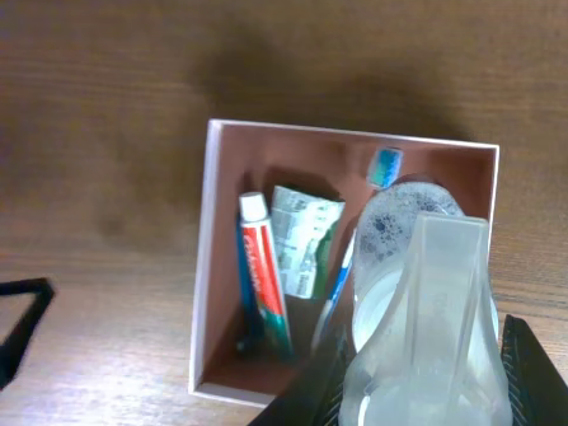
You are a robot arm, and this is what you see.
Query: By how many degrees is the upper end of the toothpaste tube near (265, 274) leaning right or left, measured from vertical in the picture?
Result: Left by 12°
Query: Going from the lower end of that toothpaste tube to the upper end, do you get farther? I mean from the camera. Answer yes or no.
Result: No
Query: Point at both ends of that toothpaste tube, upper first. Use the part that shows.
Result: (248, 193) and (283, 359)
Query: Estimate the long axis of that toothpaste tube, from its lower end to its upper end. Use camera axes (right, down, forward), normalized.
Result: x=-0.17, y=-0.94, z=-0.30
